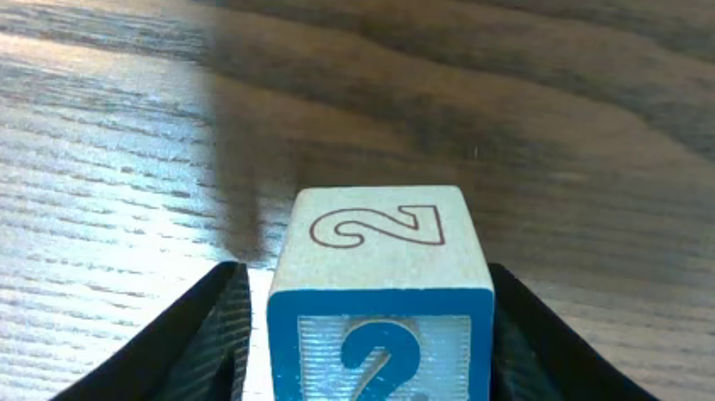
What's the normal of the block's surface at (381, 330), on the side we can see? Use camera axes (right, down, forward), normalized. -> [-0.04, 0.34, -0.94]
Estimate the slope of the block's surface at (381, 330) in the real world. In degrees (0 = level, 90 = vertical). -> 6 degrees
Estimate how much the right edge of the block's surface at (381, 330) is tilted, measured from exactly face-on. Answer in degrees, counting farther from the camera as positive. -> 0
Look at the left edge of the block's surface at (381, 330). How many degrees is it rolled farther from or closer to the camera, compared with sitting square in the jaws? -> Farther from the camera by 3 degrees
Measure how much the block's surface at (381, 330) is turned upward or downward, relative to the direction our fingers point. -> Upward by 17 degrees
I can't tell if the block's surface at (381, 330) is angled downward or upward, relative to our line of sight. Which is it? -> Downward
